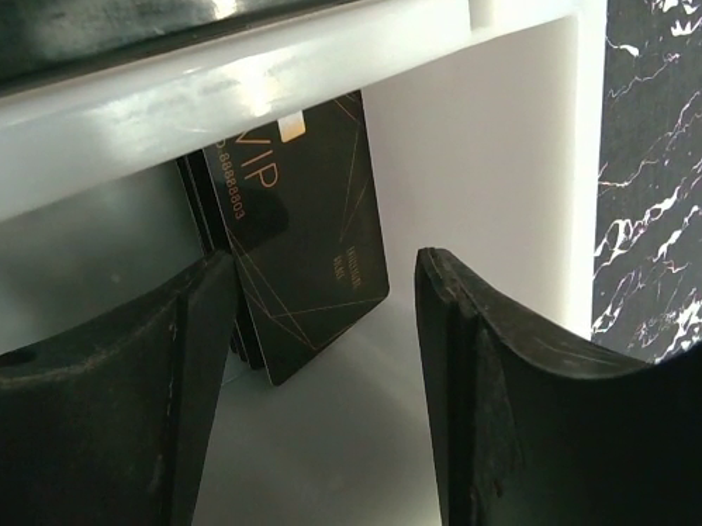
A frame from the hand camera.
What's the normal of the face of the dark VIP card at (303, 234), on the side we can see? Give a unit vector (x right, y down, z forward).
(0.66, 0.35, -0.67)
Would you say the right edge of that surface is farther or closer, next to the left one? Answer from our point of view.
Farther.
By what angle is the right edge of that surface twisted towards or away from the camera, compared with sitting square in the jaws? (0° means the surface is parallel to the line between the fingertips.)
Away from the camera by 40°.
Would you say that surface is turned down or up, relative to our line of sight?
Down.
